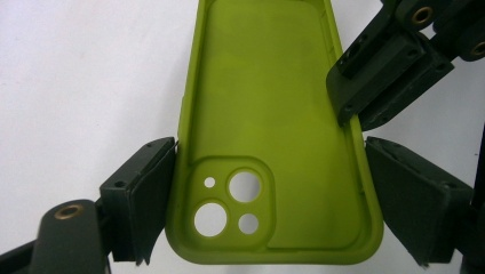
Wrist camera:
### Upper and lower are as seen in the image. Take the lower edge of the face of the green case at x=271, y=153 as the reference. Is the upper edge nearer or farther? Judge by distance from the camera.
Farther.

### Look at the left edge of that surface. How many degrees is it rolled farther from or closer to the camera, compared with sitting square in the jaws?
2° farther.

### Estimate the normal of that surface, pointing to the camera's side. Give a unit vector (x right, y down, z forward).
(-0.03, -0.49, -0.87)

